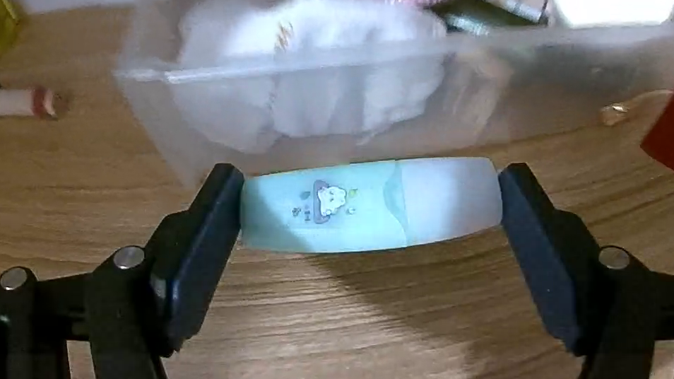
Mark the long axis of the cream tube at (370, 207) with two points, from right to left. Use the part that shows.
(500, 191) and (240, 214)

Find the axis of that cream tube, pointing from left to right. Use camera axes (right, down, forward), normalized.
[1.00, -0.08, -0.06]

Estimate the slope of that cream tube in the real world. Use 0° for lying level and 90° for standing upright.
4 degrees

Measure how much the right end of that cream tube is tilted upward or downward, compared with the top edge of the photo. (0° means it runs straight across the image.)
up by 5 degrees

